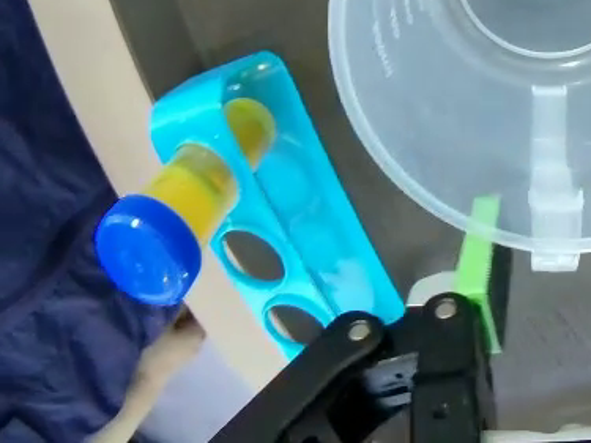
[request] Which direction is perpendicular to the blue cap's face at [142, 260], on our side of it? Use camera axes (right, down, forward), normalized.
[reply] (-0.24, 0.51, -0.83)
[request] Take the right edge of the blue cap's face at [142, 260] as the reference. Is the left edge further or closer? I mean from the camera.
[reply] further
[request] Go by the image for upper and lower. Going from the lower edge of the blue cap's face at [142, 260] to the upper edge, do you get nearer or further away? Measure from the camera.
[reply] nearer
